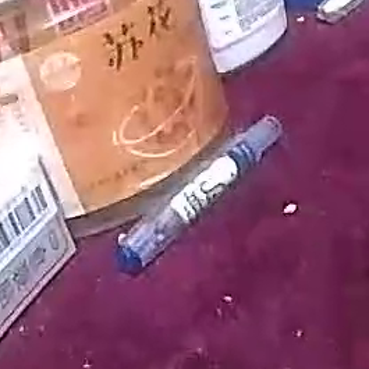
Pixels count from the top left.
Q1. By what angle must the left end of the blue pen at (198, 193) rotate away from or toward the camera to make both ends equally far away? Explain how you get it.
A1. Ends: left (121, 267); right (279, 122)
Axis, right to left (right, down, forward): x=-0.63, y=0.57, z=-0.52
Result: turn it 32 degrees away from the camera

